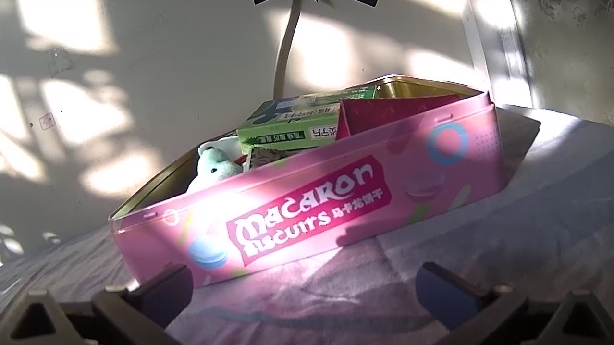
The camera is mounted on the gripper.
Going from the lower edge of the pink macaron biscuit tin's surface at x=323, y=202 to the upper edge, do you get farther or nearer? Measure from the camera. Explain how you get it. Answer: Normal (right, down, forward): x=0.03, y=0.30, z=-0.95
Result: Nearer.
